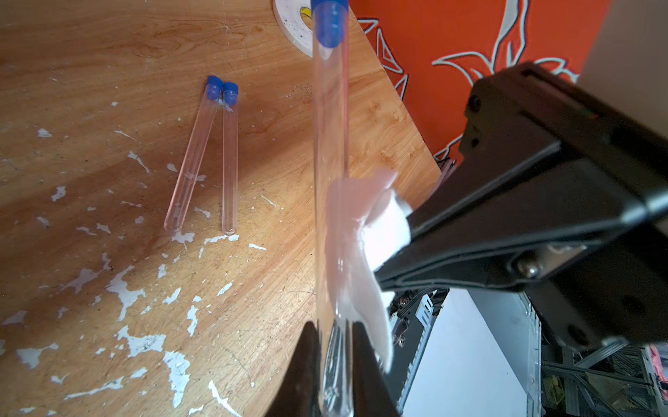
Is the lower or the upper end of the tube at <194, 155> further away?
the upper end
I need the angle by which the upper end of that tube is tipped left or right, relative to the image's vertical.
16° right
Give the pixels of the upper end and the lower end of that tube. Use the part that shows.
<216, 77> and <171, 234>
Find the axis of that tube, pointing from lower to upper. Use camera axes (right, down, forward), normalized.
(0.05, -0.94, 0.33)
